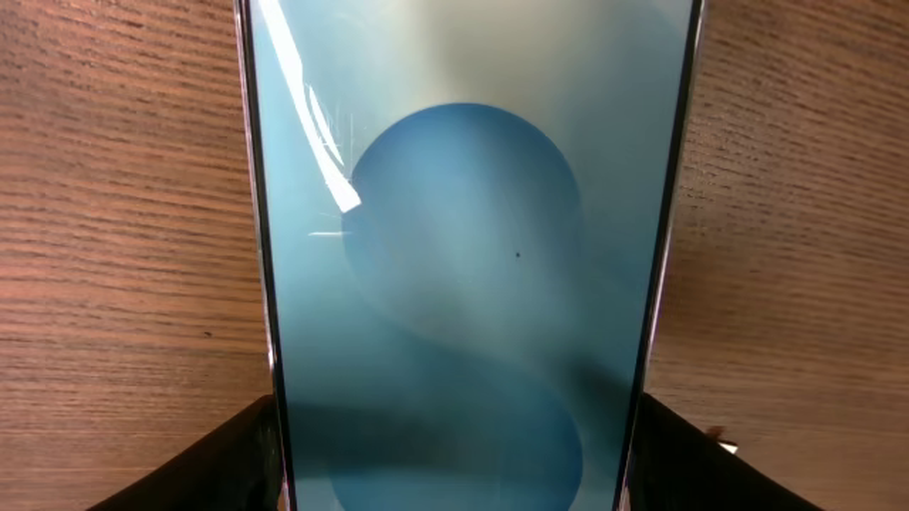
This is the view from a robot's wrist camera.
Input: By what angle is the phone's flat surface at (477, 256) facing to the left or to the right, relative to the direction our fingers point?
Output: 3 deg right
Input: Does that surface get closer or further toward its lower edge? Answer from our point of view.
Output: Further
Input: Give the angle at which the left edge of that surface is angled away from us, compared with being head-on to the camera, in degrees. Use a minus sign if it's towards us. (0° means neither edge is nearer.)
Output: -6
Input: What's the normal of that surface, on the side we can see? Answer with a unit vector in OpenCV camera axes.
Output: x=0.05, y=0.28, z=-0.96
